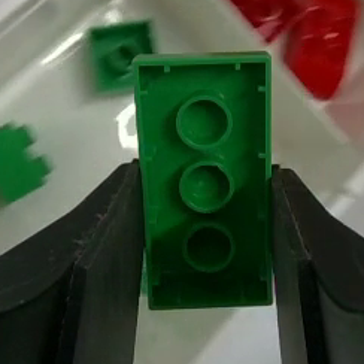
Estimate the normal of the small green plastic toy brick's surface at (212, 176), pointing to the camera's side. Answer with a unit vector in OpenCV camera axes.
(-0.02, 0.30, -0.95)
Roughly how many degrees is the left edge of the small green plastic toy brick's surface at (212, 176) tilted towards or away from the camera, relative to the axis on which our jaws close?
towards by 3 degrees
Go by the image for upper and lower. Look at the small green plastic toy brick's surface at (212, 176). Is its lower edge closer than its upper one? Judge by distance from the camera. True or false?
false
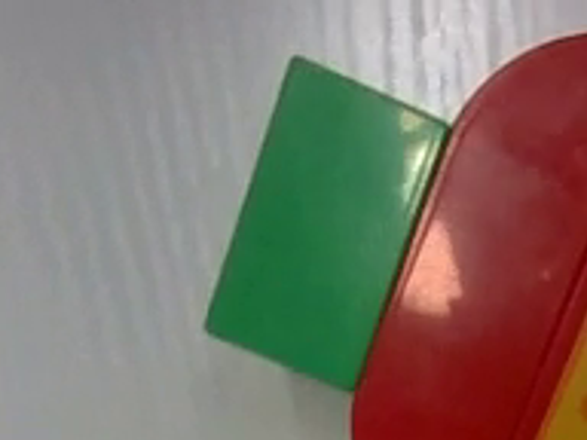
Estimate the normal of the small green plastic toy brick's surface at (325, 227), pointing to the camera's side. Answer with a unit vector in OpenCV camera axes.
(-0.23, -0.09, -0.97)
